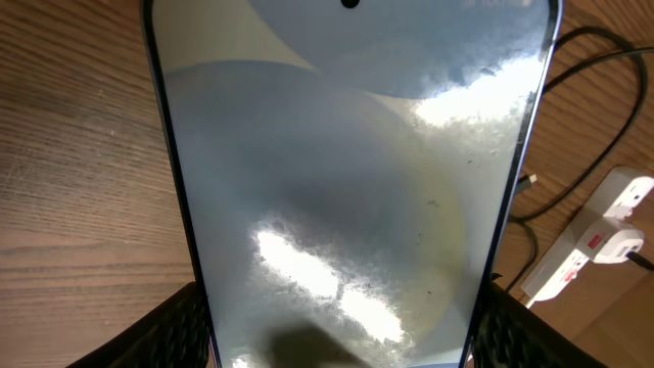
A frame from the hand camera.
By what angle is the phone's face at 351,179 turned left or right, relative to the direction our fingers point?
0°
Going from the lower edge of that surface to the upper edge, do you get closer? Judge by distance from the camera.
Yes
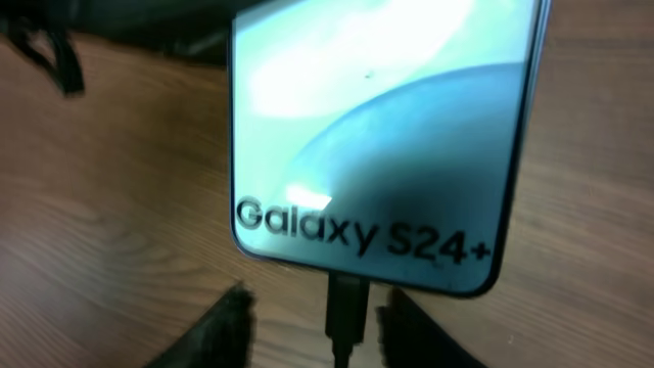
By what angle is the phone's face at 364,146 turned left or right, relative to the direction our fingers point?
Left by 17°
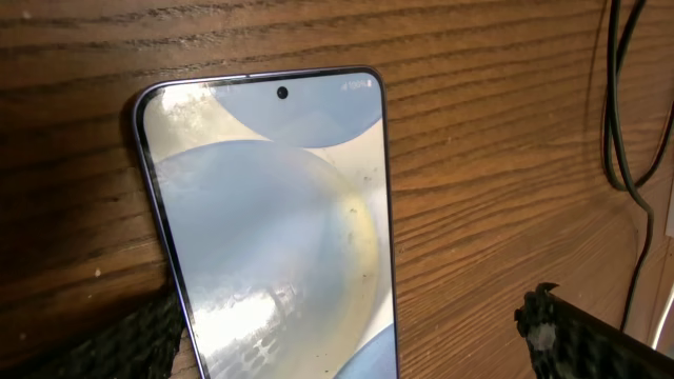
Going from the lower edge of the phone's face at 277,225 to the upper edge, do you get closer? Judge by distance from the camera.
Yes
